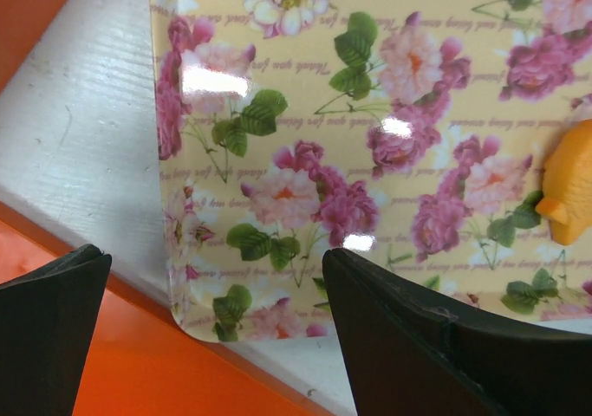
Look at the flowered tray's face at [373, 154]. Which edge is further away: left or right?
right
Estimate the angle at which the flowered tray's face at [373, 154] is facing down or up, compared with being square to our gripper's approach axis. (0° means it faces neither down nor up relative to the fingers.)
up by 36°
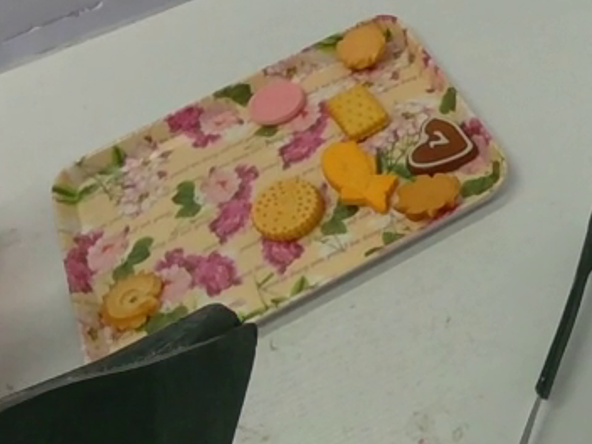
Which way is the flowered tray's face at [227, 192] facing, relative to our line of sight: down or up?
up
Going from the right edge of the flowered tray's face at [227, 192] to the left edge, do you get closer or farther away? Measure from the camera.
farther away
